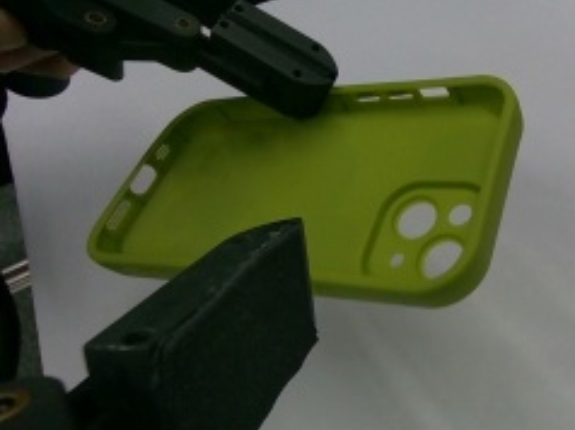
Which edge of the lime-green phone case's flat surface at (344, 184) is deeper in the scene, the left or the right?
Left
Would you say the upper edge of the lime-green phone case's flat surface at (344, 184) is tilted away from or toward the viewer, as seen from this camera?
Away
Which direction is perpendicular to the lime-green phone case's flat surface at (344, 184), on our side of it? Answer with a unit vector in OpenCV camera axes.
(-0.59, -0.50, -0.63)
